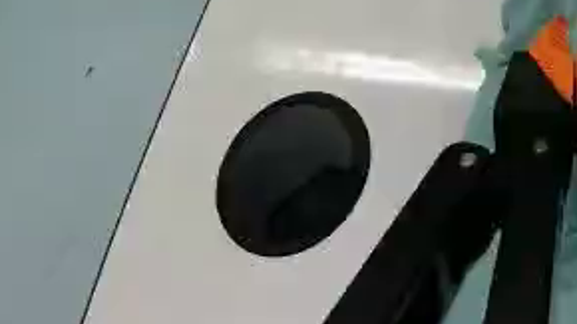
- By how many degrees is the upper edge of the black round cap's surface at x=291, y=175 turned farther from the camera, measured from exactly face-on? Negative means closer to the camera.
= 6
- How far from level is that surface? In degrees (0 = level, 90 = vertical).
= 0°
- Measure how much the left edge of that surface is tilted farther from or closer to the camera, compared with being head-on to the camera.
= farther from the camera by 29°
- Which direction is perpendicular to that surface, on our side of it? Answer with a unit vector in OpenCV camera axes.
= [-0.48, -0.11, -0.87]
